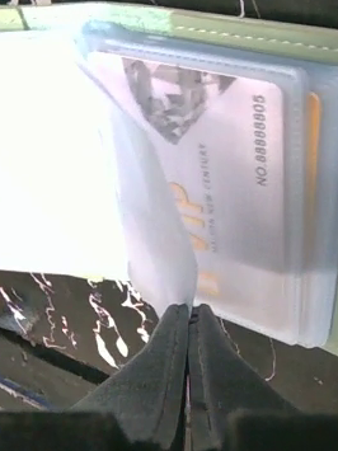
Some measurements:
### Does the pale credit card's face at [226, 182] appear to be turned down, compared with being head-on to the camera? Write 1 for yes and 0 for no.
1

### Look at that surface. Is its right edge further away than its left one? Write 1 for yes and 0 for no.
0

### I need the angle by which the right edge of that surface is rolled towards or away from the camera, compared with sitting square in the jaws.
23° towards

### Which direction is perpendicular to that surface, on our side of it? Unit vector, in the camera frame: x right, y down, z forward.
x=-0.40, y=0.63, z=-0.67

